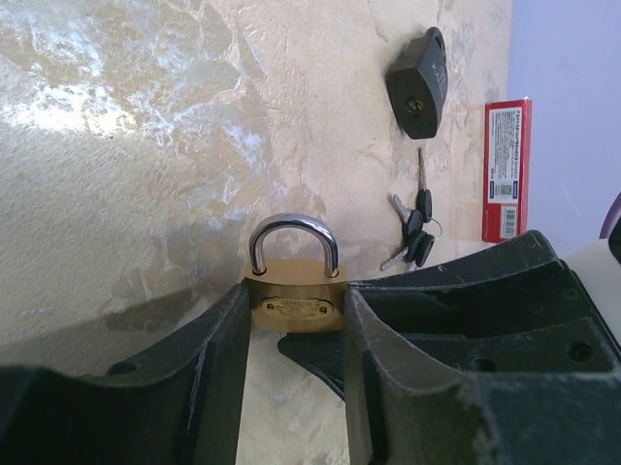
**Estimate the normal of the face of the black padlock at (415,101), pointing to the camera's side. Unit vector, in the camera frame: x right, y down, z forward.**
[-0.41, 0.76, -0.50]

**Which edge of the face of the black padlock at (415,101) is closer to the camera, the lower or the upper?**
the upper edge

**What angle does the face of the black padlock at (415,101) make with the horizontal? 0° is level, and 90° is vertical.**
87 deg

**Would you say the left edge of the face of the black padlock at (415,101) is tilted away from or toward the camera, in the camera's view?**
away from the camera

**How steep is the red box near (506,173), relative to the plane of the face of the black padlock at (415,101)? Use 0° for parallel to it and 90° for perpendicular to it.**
33 deg

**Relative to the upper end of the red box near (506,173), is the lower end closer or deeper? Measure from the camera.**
deeper

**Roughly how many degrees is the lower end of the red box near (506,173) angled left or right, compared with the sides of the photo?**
left by 2 deg

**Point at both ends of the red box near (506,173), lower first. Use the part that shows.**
(503,243) and (509,100)

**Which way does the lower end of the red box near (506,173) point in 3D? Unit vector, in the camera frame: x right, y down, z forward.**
[0.11, 0.95, 0.28]

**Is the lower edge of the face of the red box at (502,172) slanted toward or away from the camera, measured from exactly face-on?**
away from the camera

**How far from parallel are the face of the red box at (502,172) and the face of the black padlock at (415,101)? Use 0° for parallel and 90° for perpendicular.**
33 deg

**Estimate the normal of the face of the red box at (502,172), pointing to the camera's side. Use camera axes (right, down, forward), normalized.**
[-0.52, 0.30, -0.80]

